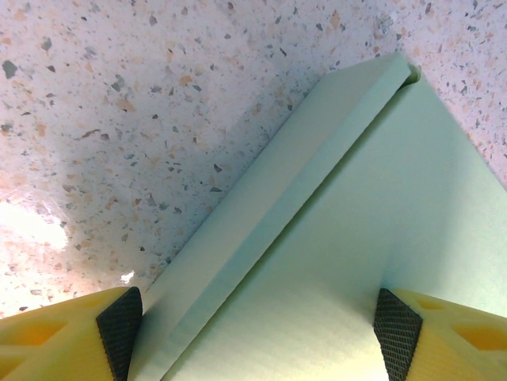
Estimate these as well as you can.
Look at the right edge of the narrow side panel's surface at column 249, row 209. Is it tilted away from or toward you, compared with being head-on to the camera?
Toward.

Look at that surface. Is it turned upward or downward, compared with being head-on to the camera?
Up.

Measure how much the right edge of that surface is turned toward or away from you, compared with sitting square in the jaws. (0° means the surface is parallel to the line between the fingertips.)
Toward by 46 degrees.

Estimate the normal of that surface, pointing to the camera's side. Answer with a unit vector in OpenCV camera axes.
[-0.73, -0.59, -0.35]

